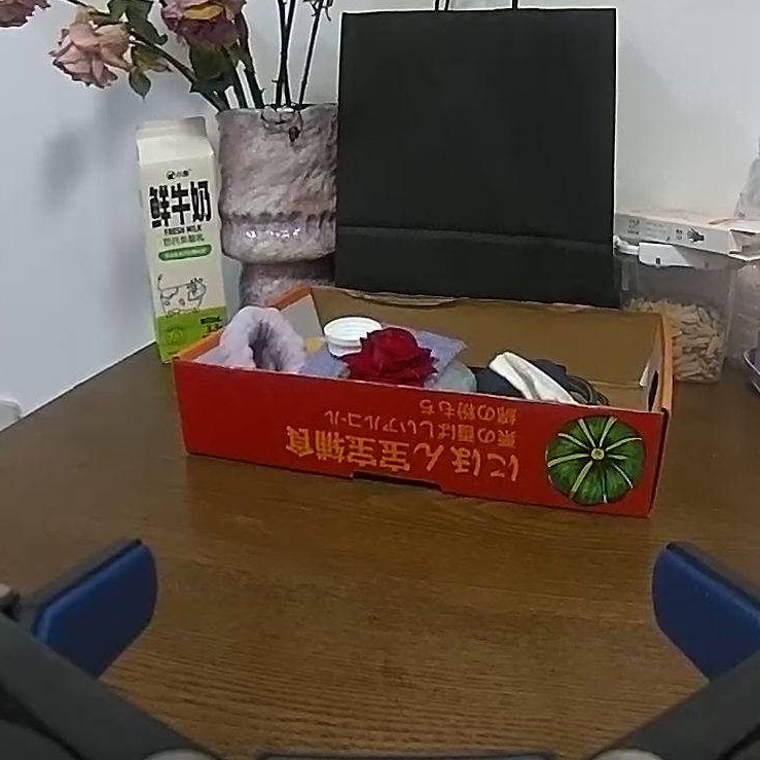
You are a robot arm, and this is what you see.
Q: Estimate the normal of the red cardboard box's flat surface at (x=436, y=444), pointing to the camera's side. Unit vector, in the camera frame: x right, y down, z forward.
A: (-0.33, 0.37, -0.87)
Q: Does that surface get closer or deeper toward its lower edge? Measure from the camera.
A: Deeper.
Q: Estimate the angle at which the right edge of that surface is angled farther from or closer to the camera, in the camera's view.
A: 18° closer.
